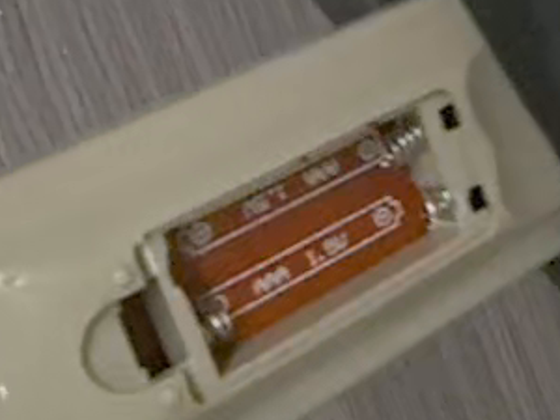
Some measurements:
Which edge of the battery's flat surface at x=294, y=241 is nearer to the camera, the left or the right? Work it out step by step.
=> Normal (right, down, forward): (0.42, -0.10, -0.90)
Result: left
